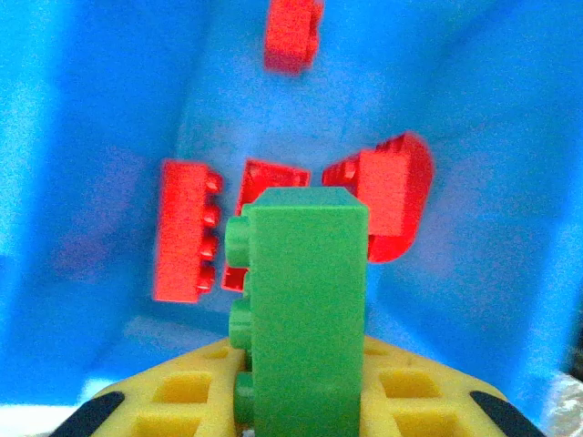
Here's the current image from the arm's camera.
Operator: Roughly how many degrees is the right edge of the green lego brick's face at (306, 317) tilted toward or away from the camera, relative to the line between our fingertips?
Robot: toward the camera by 2 degrees
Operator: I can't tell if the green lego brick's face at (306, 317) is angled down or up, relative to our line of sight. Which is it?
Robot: down
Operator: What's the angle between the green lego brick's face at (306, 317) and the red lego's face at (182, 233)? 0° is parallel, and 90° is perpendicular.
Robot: 10 degrees
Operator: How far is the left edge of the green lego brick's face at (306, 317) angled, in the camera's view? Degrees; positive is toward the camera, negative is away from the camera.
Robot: 0
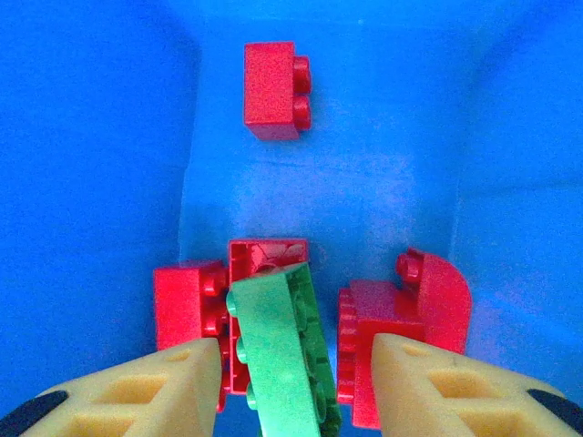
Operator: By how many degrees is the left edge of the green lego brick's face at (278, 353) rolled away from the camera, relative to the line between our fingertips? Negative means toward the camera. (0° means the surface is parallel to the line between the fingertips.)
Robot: 5
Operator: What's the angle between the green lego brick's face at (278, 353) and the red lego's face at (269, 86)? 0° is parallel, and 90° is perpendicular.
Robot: 3 degrees
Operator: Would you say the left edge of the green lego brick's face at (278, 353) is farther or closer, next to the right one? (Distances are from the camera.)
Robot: farther
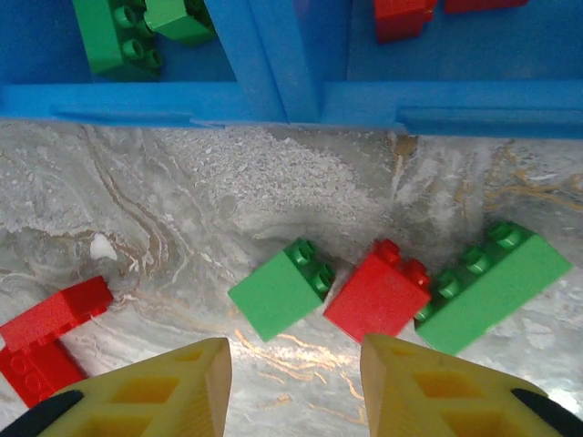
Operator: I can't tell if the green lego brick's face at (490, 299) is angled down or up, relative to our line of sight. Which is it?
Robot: down
